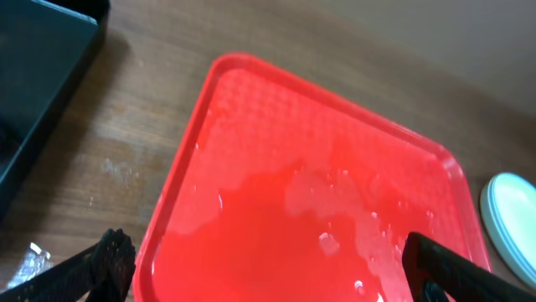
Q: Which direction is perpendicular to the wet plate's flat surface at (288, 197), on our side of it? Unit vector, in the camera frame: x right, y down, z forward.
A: [0.40, -0.44, -0.81]
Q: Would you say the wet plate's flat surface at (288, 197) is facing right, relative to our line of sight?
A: yes
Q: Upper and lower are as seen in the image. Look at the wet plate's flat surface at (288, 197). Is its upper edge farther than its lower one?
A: yes
